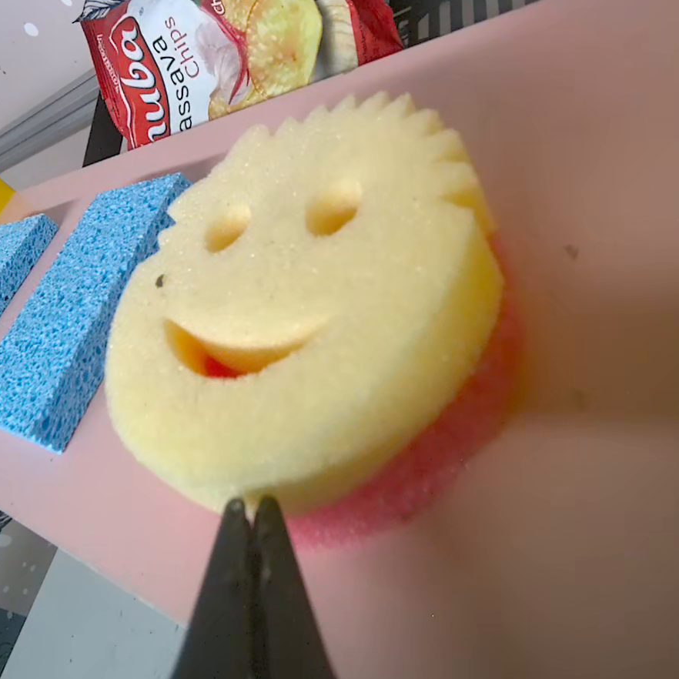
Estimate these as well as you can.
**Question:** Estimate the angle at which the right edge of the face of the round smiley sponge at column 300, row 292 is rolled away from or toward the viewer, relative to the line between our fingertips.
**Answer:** 32° toward

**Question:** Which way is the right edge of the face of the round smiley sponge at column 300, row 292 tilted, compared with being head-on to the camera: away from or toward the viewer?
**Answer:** toward

